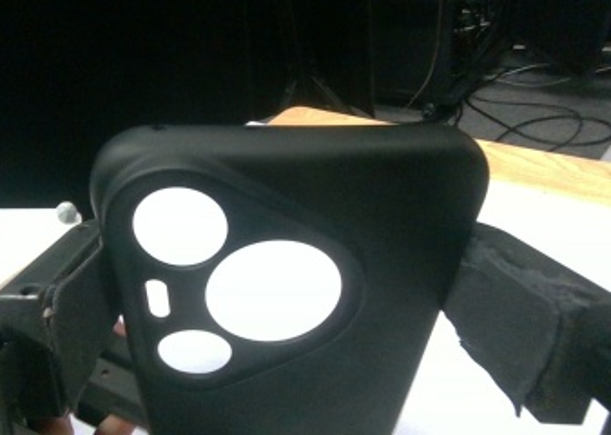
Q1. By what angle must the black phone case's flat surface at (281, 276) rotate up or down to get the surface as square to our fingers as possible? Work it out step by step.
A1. Normal (right, down, forward): (0.22, 0.41, -0.88)
Fingers: (-0.16, -0.30, 0.94)
Result: turn it 7 deg up

